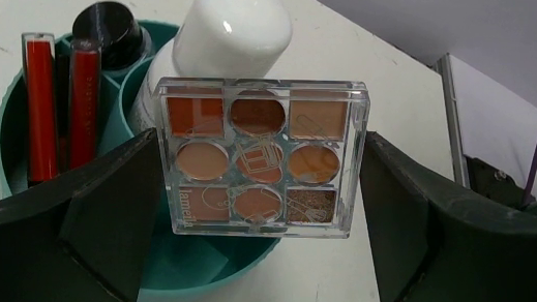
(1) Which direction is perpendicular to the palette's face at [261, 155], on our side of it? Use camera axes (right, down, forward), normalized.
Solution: x=-0.02, y=0.58, z=-0.82
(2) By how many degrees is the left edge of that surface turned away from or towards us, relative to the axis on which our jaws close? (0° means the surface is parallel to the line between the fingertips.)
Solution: 0 deg.
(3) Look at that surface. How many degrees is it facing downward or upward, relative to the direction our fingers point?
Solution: 24 deg up.
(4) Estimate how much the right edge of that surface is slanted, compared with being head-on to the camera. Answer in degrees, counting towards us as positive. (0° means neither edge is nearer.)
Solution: 3
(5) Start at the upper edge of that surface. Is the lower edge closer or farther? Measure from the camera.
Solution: Farther.
